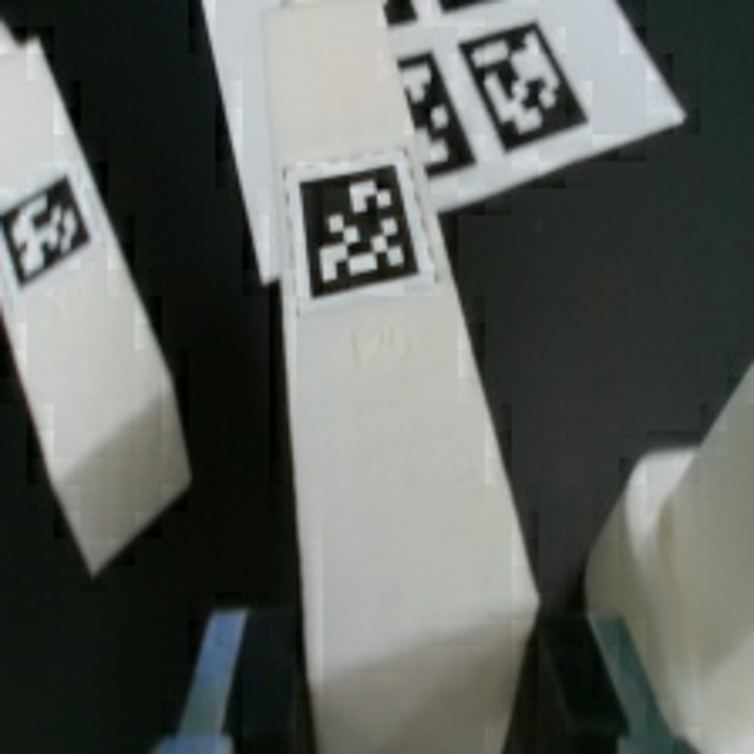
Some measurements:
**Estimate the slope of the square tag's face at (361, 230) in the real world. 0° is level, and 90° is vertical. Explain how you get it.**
Normal (right, down, forward): x=-0.01, y=-0.65, z=-0.76
Up: x=0.10, y=-0.60, z=-0.79
Result: 7°

